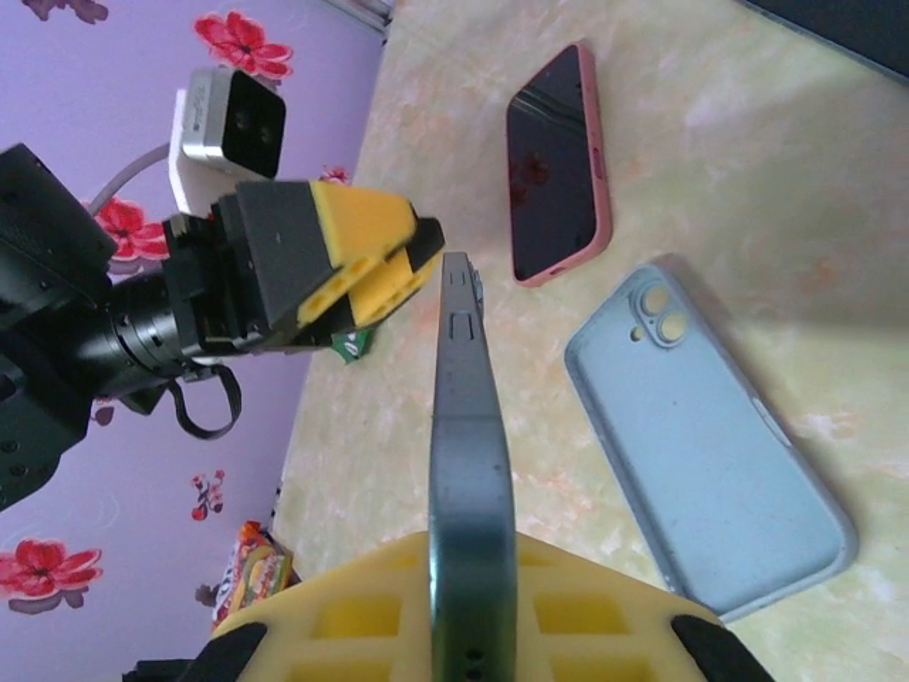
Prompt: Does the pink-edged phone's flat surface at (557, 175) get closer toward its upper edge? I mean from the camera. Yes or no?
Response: No

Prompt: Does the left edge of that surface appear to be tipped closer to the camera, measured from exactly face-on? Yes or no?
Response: No

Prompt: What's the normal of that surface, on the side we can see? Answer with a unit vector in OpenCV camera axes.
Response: (-0.82, -0.19, -0.54)

